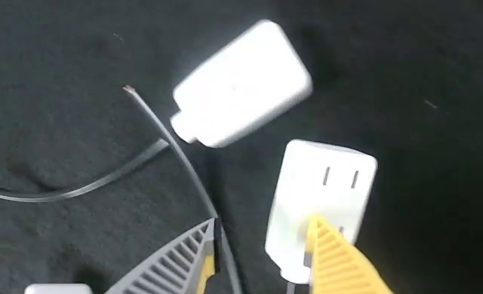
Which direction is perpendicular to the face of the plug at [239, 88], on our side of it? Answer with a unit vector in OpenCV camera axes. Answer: x=-0.25, y=0.00, z=-0.97
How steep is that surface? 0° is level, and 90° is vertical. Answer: 1 deg
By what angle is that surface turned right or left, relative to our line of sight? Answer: 15 deg left
